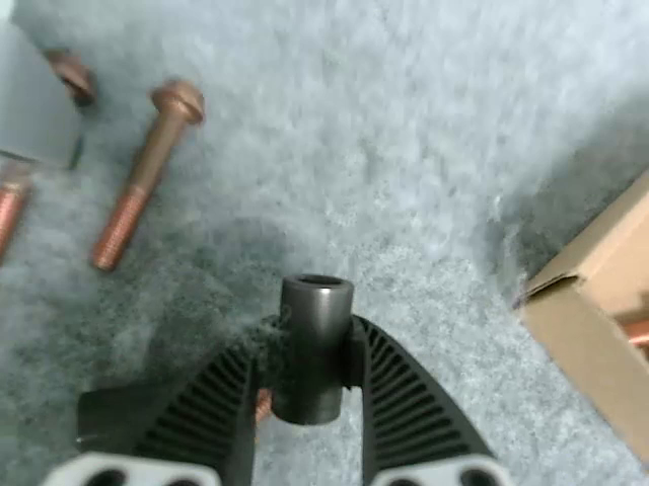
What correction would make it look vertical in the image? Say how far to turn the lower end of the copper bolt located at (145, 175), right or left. turn it right by 25°
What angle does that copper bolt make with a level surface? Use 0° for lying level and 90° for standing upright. 6°
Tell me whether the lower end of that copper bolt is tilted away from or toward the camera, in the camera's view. toward
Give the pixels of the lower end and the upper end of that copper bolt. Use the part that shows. (100, 269) and (188, 82)
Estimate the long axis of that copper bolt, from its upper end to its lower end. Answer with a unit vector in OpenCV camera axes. (-0.30, 0.91, -0.28)
